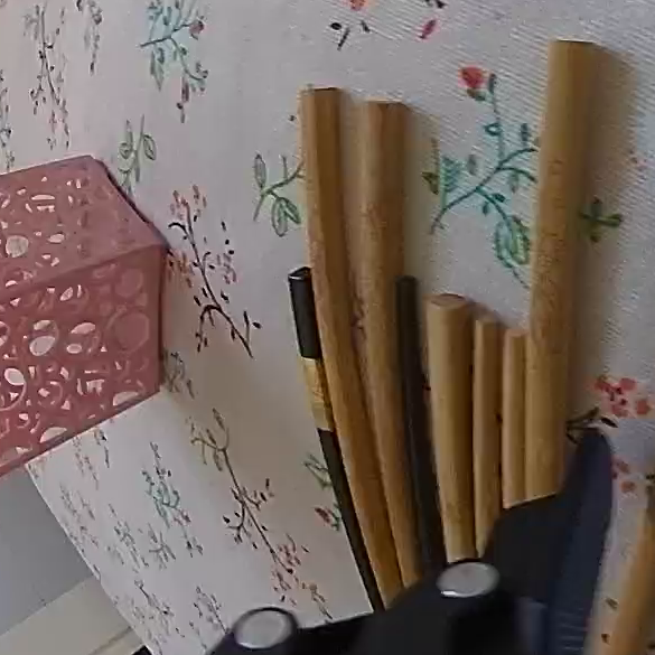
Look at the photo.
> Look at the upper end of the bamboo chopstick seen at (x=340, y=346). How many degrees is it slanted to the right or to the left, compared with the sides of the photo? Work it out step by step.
Ends: upper (x=321, y=86); lower (x=394, y=600)
Result: 8 deg to the left
